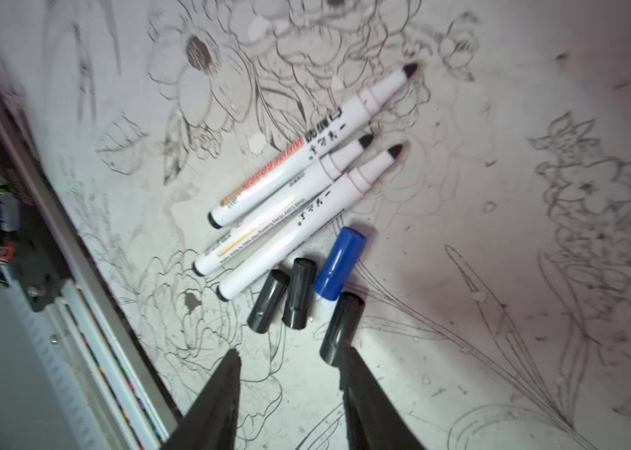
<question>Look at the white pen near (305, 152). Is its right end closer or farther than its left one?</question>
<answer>closer</answer>
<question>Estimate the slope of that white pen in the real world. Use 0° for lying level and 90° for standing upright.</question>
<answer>0 degrees</answer>
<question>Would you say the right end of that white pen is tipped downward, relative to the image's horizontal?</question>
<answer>no</answer>
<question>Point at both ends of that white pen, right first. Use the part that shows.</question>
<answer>(417, 64) and (211, 225)</answer>
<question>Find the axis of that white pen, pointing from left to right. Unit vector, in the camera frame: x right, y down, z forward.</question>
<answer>[0.81, -0.48, -0.32]</answer>
